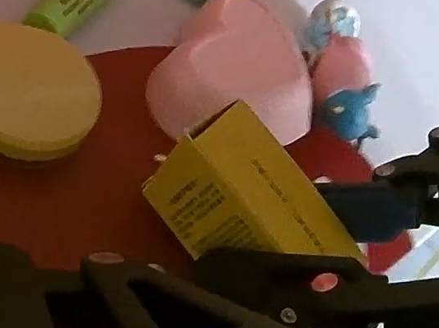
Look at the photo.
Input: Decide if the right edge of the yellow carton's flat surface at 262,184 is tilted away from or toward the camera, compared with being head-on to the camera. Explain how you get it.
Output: Normal (right, down, forward): [0.50, -0.49, -0.72]
Result: away
